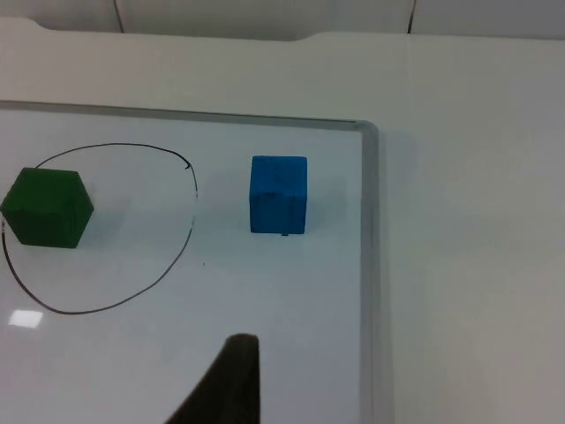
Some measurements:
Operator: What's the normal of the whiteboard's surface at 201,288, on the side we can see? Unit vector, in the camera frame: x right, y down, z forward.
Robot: (-0.01, -0.67, -0.74)
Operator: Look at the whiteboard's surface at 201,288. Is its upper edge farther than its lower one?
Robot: Yes.
